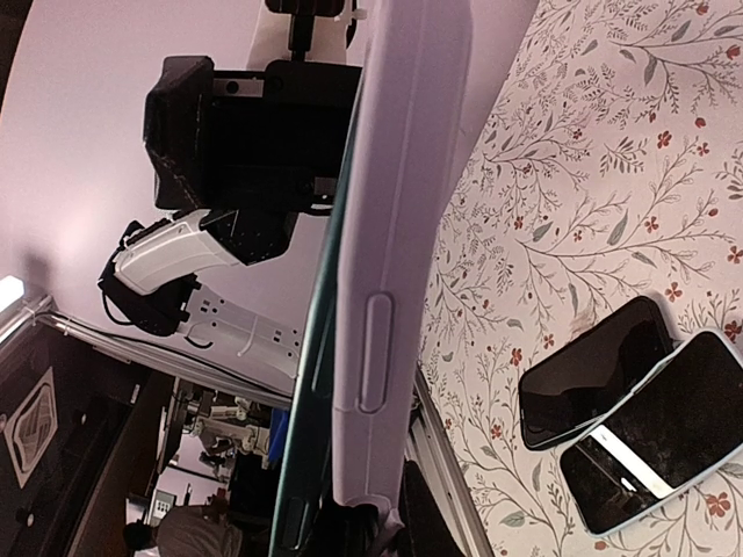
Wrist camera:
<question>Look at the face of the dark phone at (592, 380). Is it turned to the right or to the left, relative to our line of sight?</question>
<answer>To the left.</answer>
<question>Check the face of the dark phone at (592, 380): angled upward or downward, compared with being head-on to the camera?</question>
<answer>Upward.</answer>
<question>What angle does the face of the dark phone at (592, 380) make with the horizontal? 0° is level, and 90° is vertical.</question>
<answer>0°.</answer>
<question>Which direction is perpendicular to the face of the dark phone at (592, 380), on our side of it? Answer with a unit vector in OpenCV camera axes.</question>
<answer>x=-0.91, y=-0.32, z=-0.26</answer>
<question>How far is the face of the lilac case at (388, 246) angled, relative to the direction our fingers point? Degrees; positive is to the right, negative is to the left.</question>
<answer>4</answer>
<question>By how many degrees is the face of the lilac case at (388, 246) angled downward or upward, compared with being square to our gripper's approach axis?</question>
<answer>8° upward.</answer>
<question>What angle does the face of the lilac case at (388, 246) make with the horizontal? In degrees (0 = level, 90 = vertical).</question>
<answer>84°.</answer>
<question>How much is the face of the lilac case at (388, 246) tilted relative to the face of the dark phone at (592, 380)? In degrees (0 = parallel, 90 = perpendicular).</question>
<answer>84°.</answer>
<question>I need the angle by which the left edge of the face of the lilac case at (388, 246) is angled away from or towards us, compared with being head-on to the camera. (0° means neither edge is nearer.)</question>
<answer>6° towards us.</answer>
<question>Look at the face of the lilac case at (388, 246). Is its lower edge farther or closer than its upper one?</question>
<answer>Farther.</answer>
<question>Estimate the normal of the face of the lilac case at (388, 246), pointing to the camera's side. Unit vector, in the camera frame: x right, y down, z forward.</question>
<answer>x=0.06, y=0.30, z=-0.95</answer>
